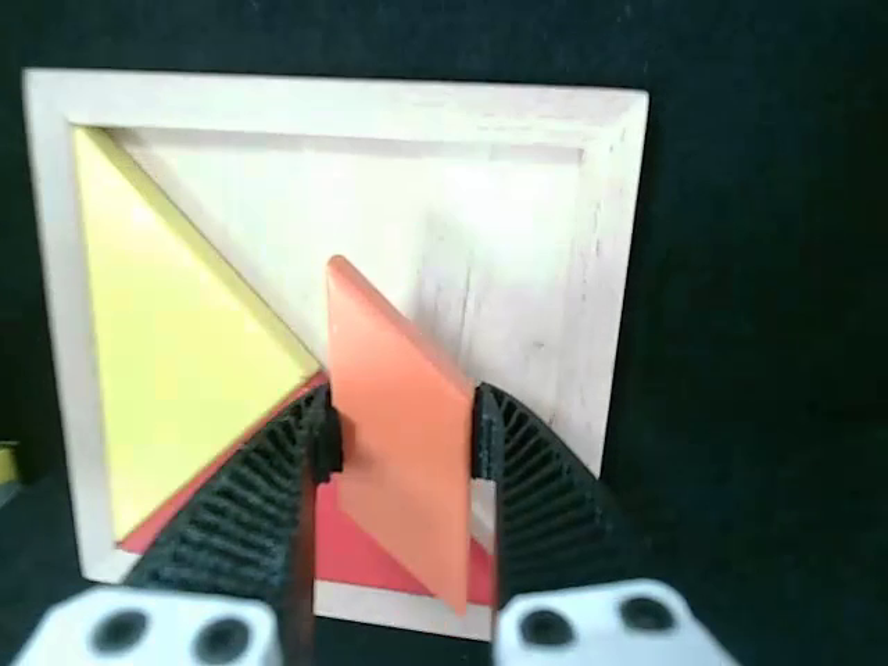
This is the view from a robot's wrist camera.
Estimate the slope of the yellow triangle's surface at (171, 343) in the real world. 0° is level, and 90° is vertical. 1°
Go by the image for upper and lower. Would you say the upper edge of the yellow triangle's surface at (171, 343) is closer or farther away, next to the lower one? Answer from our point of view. Closer
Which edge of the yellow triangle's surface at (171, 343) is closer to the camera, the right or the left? Right
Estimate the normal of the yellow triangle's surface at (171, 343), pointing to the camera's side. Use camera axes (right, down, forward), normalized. x=-0.16, y=0.30, z=-0.94
